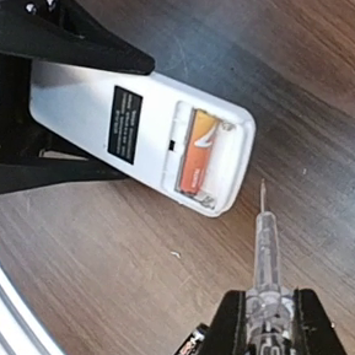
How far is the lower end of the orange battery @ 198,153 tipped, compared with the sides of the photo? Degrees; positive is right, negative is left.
-14
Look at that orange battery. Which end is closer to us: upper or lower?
Upper.
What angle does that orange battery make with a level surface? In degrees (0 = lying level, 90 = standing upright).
33 deg.
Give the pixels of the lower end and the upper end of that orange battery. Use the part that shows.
188,194 and 209,112
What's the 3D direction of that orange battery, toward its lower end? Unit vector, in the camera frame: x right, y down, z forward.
x=-0.19, y=0.82, z=0.54
